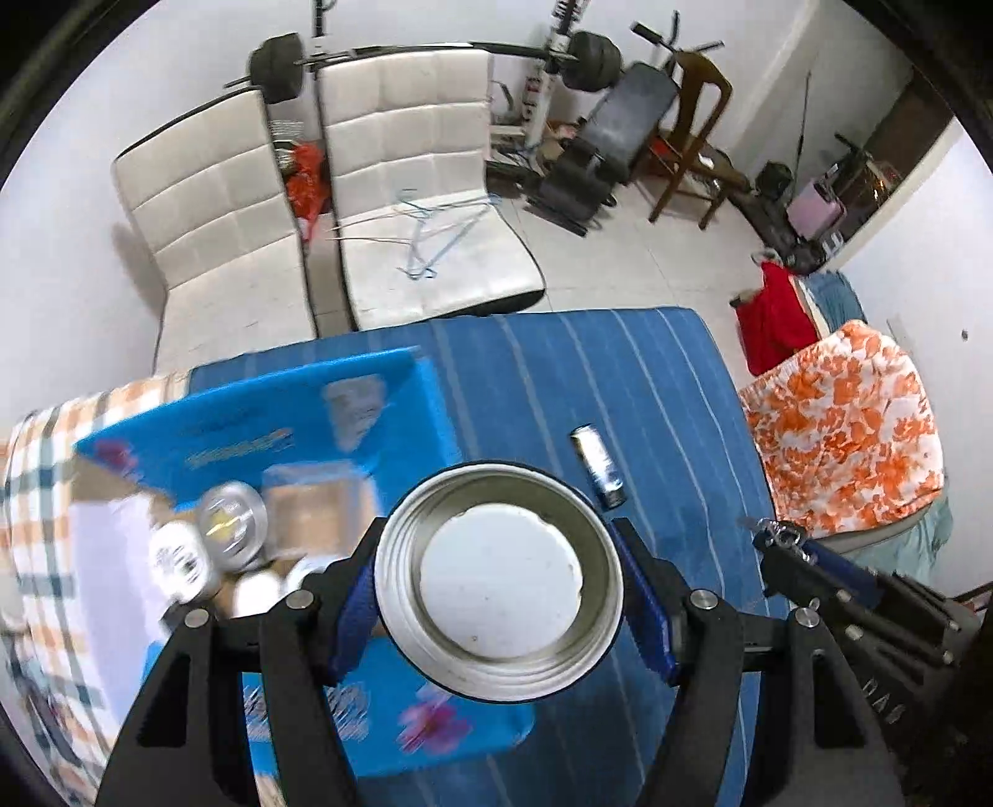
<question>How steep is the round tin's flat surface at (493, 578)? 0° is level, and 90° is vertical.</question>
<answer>9°</answer>
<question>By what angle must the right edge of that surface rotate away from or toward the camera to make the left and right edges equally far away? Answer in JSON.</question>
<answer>{"turn": "away", "degrees": 1}</answer>
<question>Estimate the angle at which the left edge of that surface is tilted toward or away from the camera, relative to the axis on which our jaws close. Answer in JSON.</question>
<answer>{"direction": "away", "degrees": 1}</answer>
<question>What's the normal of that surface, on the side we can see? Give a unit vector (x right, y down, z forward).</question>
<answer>(-0.01, -0.43, -0.90)</answer>
